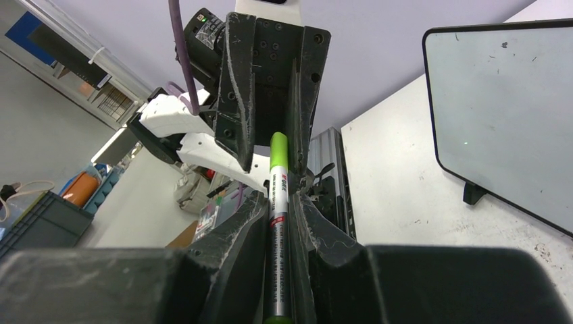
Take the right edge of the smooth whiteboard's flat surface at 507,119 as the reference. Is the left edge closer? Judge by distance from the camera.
no
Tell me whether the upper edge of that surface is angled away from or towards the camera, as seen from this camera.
towards
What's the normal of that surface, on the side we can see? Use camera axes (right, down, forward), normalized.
[-0.91, 0.41, -0.10]
